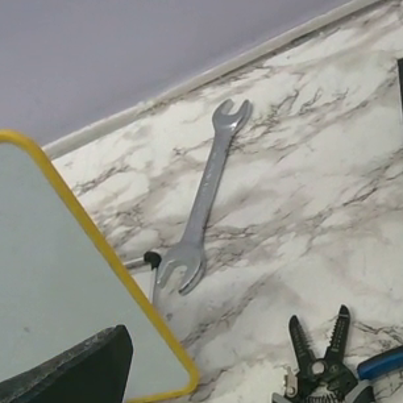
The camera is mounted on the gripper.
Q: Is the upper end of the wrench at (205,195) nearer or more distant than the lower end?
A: more distant
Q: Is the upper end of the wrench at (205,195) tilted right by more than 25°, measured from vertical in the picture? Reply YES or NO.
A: NO
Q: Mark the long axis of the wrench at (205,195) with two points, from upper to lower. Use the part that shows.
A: (235,96) and (176,292)
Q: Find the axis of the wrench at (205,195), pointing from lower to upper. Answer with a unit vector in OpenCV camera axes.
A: [0.25, -0.82, 0.51]
